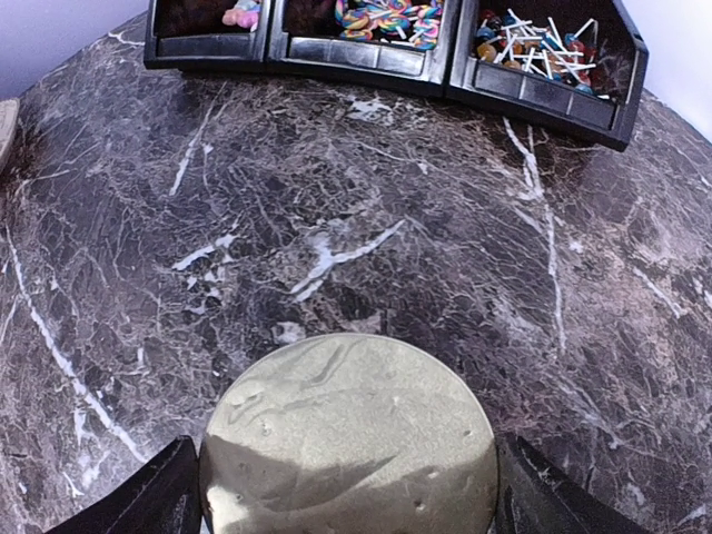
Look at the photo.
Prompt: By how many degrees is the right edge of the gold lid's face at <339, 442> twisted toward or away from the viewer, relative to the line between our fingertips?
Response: toward the viewer by 1 degree

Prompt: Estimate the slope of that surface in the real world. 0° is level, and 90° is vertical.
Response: 4 degrees

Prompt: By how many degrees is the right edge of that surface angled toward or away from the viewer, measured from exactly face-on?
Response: toward the viewer by 2 degrees

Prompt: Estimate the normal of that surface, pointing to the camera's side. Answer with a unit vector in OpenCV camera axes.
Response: x=0.00, y=-0.48, z=-0.87

